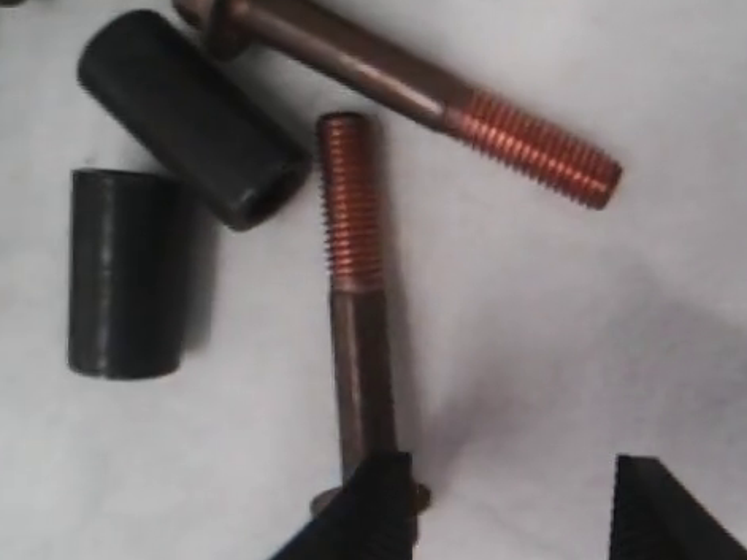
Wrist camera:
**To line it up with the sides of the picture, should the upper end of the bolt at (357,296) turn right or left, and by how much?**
turn it right by 3°

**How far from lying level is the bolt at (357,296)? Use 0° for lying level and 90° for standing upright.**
4°

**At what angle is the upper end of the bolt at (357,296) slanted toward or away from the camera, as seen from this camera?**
toward the camera by 5°

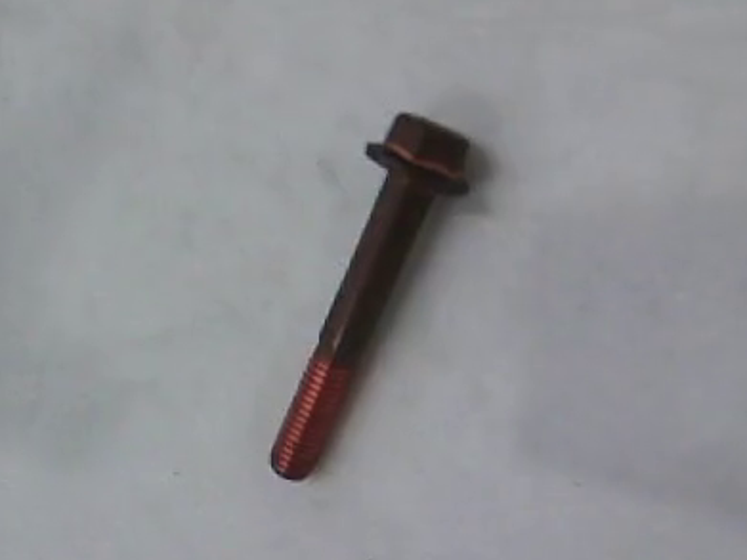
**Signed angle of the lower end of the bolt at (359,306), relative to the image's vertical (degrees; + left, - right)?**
23

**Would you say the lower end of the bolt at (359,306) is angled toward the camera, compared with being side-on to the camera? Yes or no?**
no

